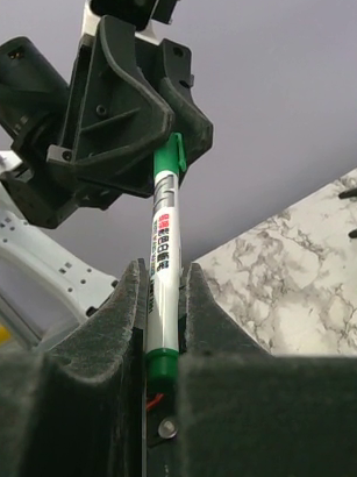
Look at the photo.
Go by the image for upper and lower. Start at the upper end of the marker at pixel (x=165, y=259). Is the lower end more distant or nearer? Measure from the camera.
Nearer
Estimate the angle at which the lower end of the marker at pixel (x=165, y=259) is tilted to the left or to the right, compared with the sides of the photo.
To the left by 2°
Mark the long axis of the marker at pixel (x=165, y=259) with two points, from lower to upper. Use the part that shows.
(x=160, y=391) and (x=169, y=133)
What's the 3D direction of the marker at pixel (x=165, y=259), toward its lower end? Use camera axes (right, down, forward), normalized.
x=0.00, y=0.59, z=-0.81
